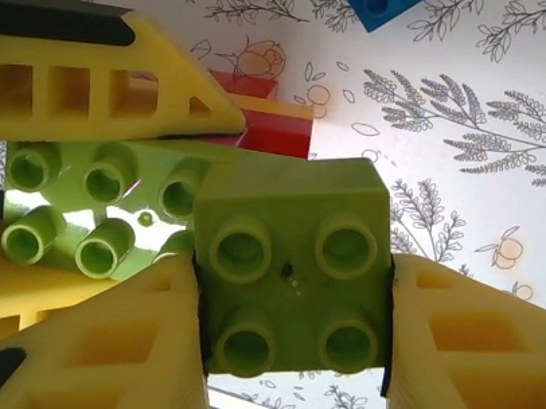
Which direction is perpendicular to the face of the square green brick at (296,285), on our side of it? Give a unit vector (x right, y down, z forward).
(-0.05, 0.32, -0.95)

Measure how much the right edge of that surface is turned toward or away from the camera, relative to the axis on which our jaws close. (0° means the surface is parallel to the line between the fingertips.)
2 deg toward

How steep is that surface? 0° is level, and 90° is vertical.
6 deg

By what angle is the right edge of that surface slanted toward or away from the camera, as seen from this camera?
1 deg toward

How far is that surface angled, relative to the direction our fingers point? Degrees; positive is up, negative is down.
19

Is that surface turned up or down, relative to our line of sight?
Down

